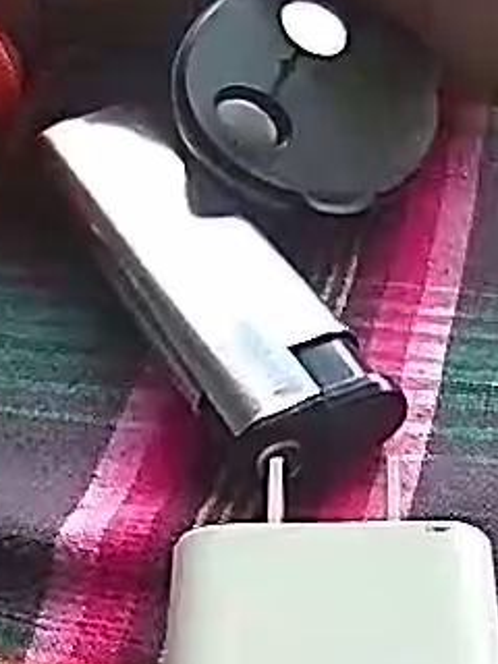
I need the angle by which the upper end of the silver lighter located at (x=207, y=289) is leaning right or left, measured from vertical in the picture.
Left by 39 degrees.

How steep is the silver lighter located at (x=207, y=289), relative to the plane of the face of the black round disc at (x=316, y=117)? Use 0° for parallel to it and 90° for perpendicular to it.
26 degrees.

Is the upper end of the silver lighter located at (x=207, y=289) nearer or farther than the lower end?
Farther.

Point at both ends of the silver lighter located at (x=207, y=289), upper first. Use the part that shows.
(x=66, y=112) and (x=349, y=467)

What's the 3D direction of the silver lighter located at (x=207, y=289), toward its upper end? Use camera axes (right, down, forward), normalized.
x=-0.47, y=-0.58, z=0.67

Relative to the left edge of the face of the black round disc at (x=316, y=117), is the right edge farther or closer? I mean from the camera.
Farther.

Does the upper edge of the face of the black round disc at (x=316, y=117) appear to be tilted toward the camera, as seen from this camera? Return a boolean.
False

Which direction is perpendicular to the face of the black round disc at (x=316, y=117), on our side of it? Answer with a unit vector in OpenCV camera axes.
x=0.26, y=-0.43, z=-0.86

